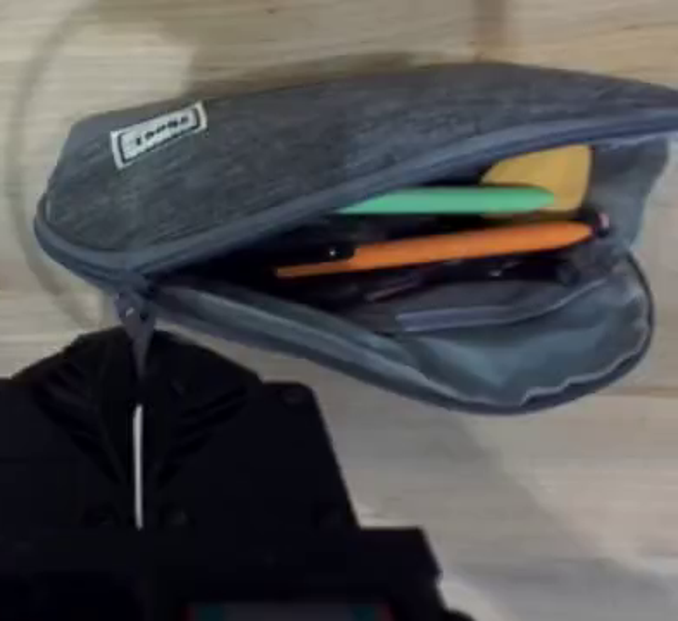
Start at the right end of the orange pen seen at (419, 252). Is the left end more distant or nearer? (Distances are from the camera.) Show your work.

Ends: left (275, 273); right (592, 227)
Axis, right to left (right, down, forward): (-0.98, 0.14, -0.13)
Result: Nearer

